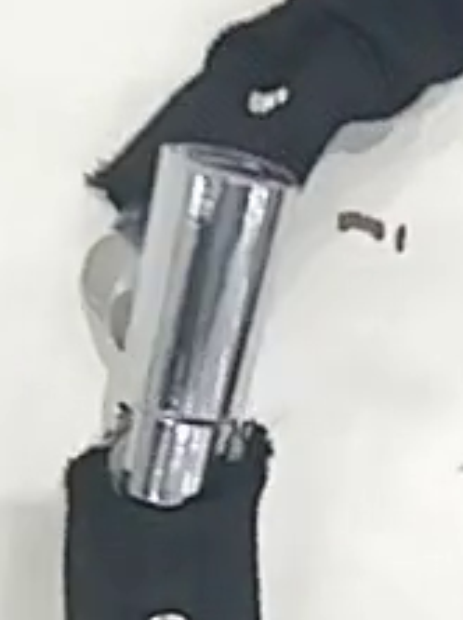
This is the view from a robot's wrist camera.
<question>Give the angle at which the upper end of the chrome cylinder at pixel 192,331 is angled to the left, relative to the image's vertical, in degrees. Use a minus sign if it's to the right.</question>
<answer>-11</answer>
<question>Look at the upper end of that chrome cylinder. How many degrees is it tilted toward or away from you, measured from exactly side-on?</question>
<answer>6° toward</answer>
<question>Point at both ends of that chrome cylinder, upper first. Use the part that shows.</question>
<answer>226,150 and 158,505</answer>
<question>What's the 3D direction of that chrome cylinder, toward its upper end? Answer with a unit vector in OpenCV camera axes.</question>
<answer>[0.20, -0.98, -0.08]</answer>
